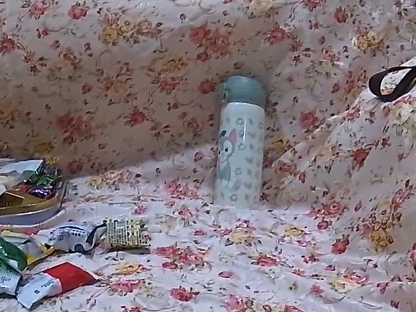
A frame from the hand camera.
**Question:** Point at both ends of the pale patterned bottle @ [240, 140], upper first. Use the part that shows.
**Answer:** [244, 74] and [235, 207]

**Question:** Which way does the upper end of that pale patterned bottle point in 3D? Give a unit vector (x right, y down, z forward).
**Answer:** x=0.10, y=-0.99, z=0.13

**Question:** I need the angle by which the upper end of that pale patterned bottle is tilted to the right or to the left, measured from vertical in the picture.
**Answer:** 4° right.

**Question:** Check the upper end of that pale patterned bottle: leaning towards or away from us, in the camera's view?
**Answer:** Away.

